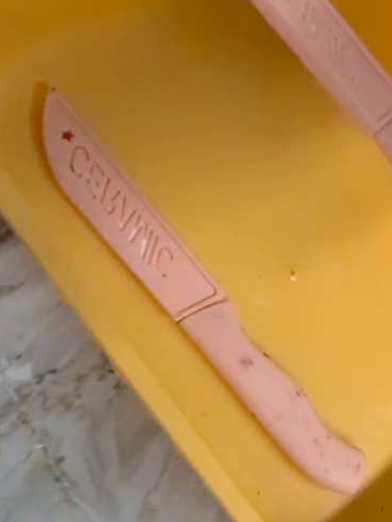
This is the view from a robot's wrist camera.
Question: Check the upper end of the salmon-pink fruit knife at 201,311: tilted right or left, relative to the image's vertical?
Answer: left

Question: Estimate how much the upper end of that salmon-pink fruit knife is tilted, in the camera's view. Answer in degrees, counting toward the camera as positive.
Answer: 0

